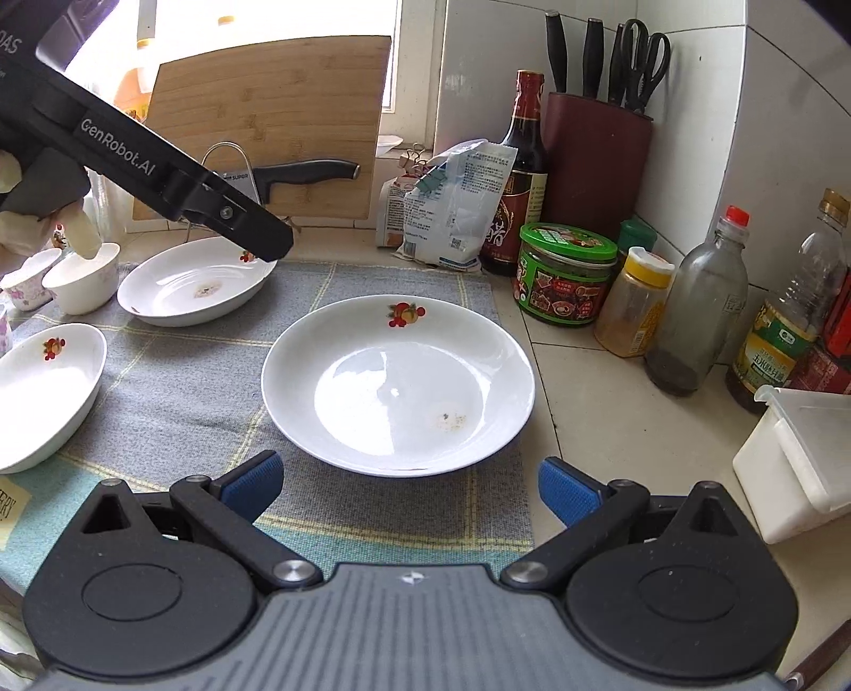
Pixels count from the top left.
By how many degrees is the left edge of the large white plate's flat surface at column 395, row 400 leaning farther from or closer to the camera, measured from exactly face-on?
3 degrees closer to the camera
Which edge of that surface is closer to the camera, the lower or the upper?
The lower edge
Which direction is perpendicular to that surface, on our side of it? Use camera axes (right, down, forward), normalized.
[0.09, -0.81, -0.58]
